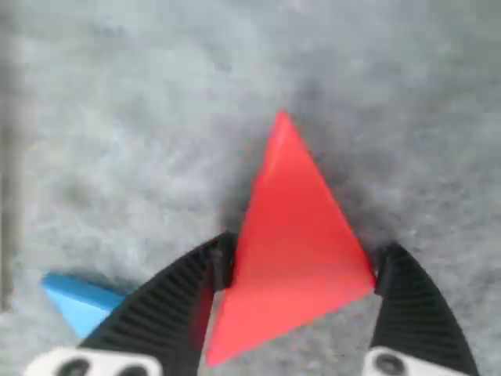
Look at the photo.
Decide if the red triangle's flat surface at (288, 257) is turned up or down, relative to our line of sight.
down
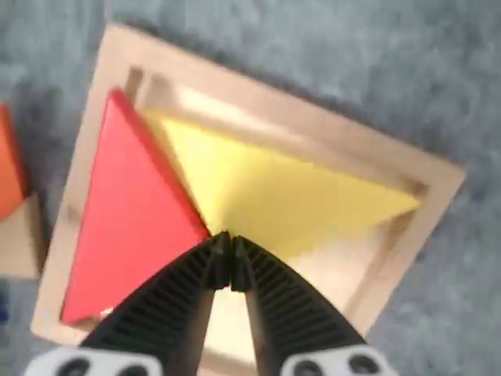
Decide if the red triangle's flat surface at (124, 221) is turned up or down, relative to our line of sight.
down
